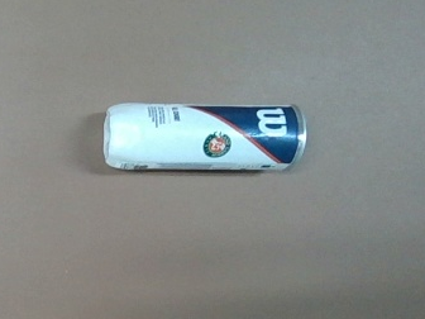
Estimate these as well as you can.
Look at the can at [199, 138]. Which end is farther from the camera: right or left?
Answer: The right end
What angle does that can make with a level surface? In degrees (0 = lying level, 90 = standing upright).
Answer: 1 degree
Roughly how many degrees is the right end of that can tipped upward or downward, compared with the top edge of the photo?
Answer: 0 degrees
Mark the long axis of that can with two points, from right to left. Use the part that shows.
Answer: [306, 139] and [104, 138]
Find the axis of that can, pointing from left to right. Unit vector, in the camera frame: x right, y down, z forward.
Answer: (0.95, 0.03, 0.31)
